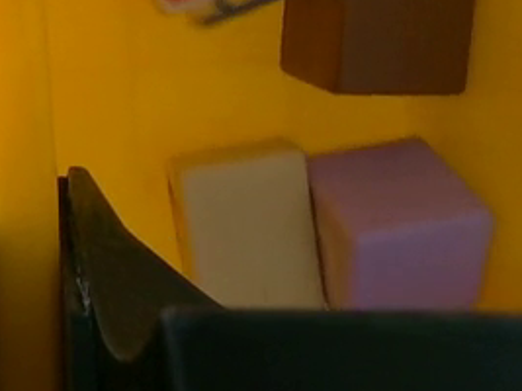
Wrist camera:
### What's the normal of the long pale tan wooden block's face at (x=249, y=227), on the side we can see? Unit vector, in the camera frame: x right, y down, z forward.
(0.42, 0.18, -0.89)

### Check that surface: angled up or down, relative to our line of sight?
down

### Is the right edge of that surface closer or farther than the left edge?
farther

